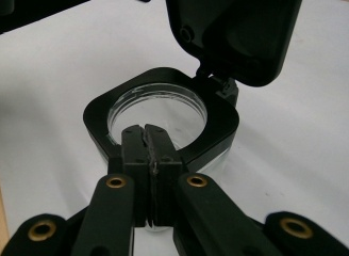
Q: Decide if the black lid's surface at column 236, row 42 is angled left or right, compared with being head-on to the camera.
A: left
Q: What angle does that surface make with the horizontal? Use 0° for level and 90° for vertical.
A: 88°
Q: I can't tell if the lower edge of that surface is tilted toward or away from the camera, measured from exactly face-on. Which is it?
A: away
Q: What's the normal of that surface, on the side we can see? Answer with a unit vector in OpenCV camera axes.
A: (-0.75, 0.52, -0.41)
